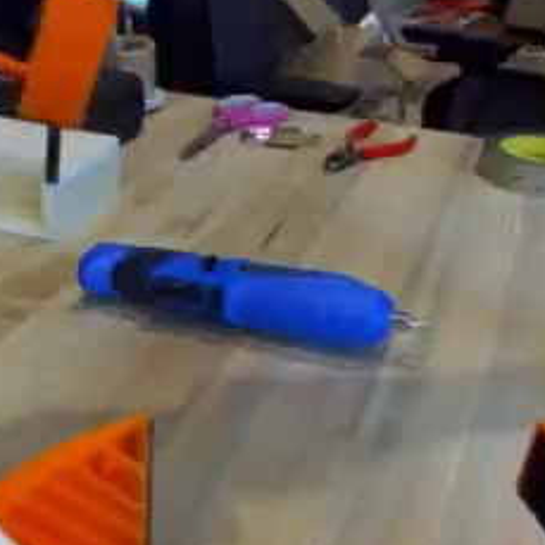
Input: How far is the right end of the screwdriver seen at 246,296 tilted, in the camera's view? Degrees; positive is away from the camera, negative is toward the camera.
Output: -16
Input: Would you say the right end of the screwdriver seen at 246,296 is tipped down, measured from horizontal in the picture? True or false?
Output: True.
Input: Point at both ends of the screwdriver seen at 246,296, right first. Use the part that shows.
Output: 421,328 and 79,265
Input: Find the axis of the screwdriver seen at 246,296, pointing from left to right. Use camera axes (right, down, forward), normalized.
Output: (0.96, 0.17, -0.24)
